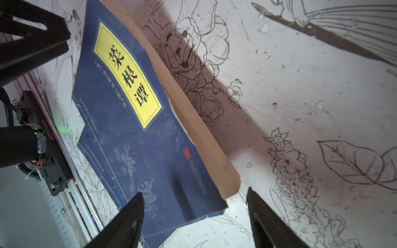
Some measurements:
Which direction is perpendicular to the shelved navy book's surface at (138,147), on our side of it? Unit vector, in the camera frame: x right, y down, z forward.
x=-0.48, y=0.13, z=-0.87

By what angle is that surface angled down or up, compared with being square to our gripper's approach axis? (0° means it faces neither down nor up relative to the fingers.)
19° up

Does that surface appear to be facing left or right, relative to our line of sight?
Left

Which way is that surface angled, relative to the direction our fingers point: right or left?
Left

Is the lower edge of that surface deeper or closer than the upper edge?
Deeper

